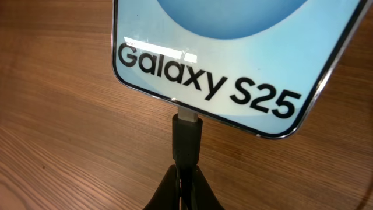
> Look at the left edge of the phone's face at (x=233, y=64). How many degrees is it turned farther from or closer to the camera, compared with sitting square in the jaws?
20 deg farther
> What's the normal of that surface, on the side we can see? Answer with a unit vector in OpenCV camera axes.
x=-0.35, y=0.28, z=-0.90
